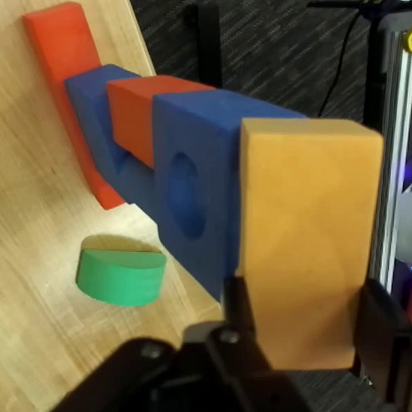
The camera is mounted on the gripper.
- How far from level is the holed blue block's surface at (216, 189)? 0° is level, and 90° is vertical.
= 88 degrees
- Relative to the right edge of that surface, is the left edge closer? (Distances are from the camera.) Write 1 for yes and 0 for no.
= 0
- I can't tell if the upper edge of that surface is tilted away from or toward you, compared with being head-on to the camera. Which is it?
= toward
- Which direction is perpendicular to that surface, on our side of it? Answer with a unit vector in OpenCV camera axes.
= x=-0.89, y=0.18, z=-0.42
